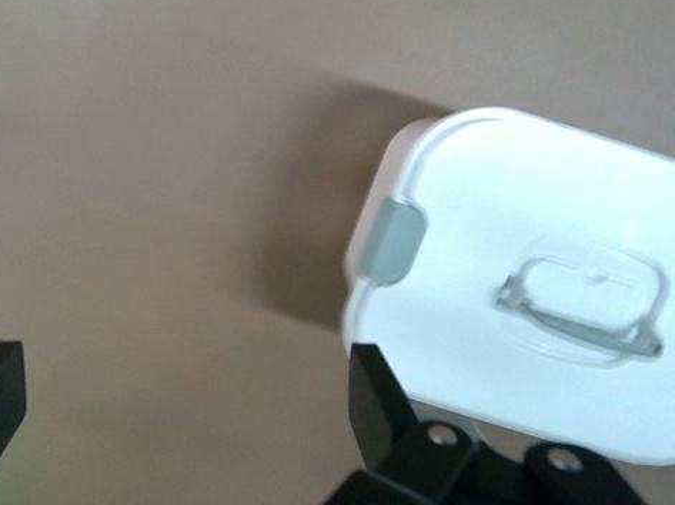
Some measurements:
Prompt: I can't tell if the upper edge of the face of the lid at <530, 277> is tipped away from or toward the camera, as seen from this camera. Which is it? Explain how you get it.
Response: Normal (right, down, forward): x=0.17, y=0.39, z=-0.91
Result: toward the camera

